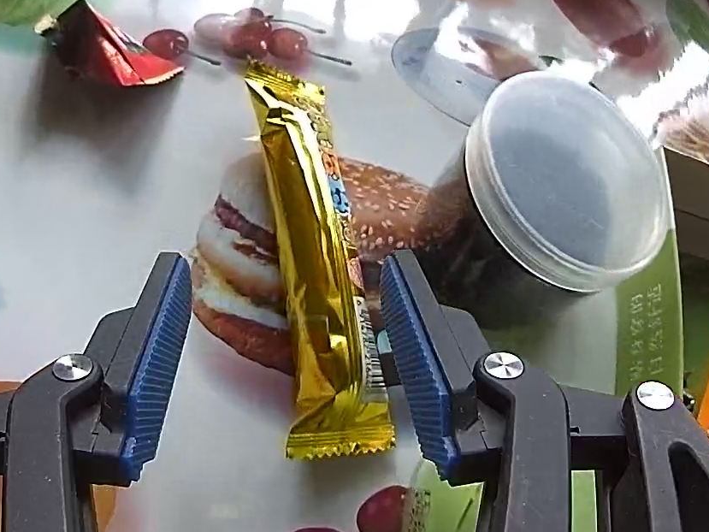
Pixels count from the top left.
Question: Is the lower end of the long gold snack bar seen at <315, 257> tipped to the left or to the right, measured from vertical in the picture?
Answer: right

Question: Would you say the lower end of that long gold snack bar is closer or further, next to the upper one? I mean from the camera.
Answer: closer

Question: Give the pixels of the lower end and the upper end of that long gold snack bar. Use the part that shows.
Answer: <351, 456> and <278, 57>

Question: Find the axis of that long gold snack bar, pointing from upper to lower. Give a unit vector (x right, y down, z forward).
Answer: x=0.20, y=0.93, z=-0.30

